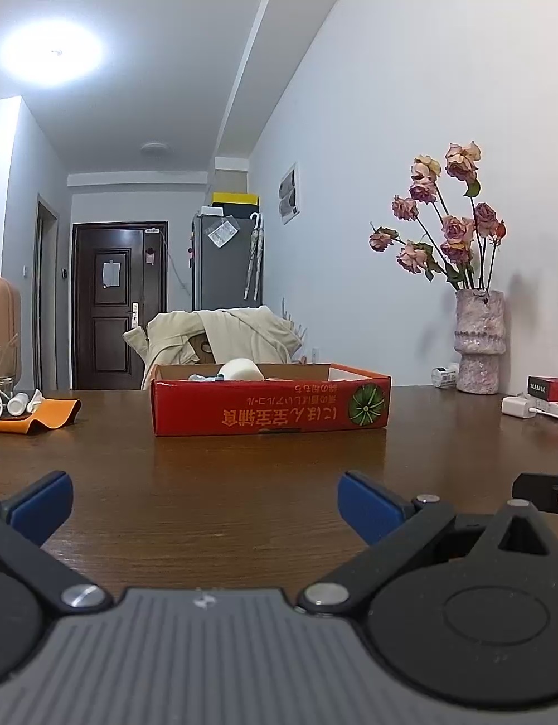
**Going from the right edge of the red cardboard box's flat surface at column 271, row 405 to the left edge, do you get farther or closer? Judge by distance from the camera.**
closer

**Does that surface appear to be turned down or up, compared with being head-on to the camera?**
down

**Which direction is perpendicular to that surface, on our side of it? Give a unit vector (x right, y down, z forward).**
x=0.27, y=0.14, z=-0.95

